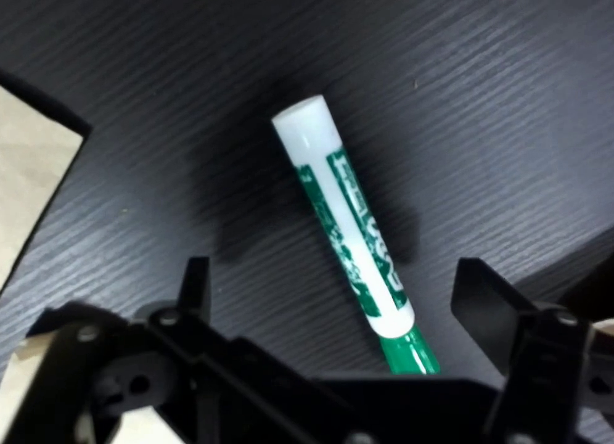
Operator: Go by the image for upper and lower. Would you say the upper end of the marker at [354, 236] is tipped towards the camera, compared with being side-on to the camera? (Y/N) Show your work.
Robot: Ends: upper [294, 104]; lower [419, 379]
Axis, lower to upper (right, down, forward): [-0.41, -0.85, -0.33]
Result: Y
